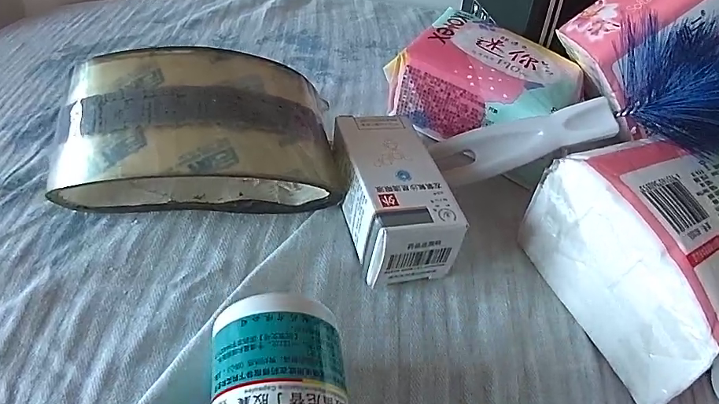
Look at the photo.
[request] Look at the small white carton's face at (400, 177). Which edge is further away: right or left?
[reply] right
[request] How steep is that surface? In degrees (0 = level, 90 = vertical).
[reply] 3 degrees
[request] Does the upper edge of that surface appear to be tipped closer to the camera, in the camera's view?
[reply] nope
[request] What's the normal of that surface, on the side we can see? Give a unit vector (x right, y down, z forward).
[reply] [0.15, -0.69, -0.71]
